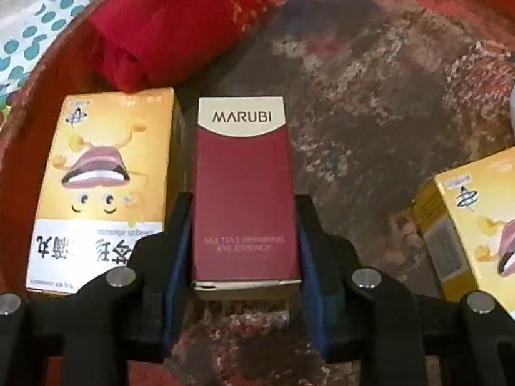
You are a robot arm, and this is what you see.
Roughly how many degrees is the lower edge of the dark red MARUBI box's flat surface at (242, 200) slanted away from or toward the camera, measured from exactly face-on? 23° toward the camera
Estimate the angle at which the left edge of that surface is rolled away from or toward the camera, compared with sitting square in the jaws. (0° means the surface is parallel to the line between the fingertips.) 1° toward the camera
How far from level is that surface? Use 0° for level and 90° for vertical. 7°
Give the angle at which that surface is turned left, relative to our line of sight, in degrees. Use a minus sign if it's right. -2
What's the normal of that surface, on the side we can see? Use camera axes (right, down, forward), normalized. [0.07, -0.40, -0.91]
